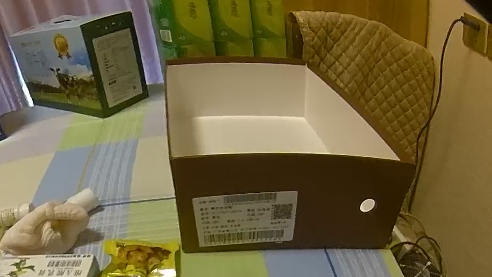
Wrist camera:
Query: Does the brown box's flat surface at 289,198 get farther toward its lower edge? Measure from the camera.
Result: yes
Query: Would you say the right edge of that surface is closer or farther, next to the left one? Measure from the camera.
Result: farther
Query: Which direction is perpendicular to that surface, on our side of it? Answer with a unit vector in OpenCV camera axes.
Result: [0.18, 0.45, -0.88]
